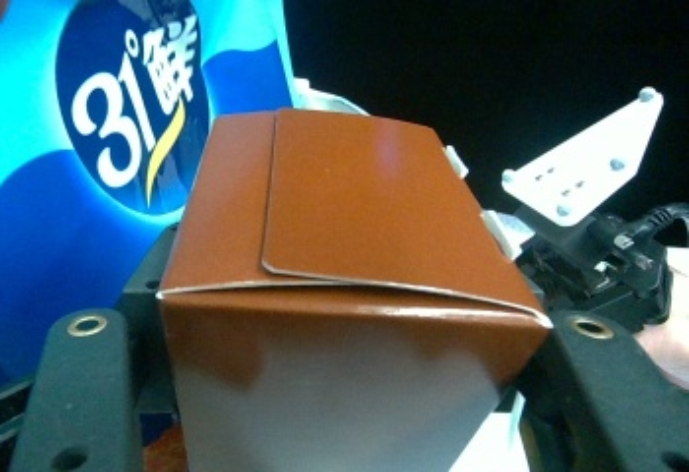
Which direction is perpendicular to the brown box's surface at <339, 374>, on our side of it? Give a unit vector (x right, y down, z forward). (0.10, 0.59, -0.80)
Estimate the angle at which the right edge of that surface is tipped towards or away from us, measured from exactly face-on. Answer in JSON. {"direction": "away", "degrees": 7}
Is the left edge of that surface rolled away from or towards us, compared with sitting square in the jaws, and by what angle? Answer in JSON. {"direction": "away", "degrees": 2}
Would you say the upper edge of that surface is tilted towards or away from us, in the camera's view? Towards.
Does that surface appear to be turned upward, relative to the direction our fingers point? No.
